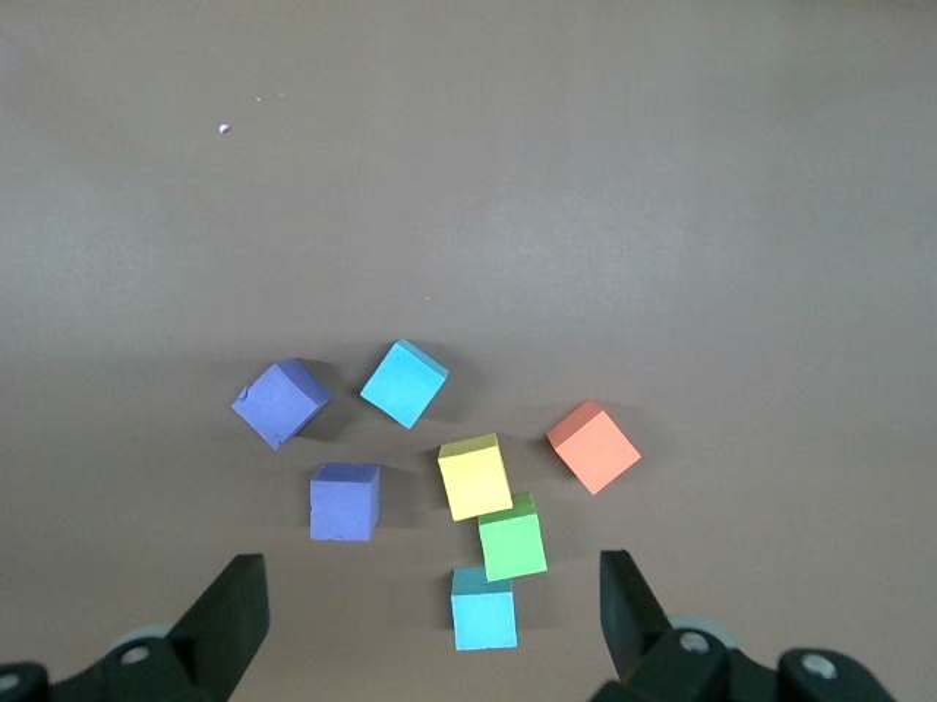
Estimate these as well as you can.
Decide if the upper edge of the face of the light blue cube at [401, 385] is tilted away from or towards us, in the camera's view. Towards
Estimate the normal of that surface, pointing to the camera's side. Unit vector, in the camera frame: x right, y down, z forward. (-0.04, 0.11, -0.99)
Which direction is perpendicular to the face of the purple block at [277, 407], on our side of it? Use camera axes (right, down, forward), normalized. (-0.03, 0.10, -0.99)
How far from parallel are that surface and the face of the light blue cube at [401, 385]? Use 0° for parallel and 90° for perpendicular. 1 deg
